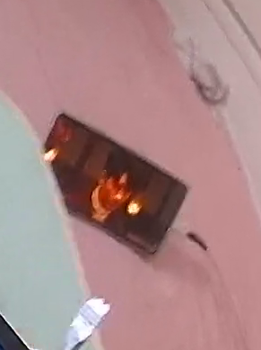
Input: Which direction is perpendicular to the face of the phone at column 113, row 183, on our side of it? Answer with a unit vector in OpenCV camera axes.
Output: x=0.30, y=0.17, z=-0.94
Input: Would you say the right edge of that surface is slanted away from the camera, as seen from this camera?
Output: yes
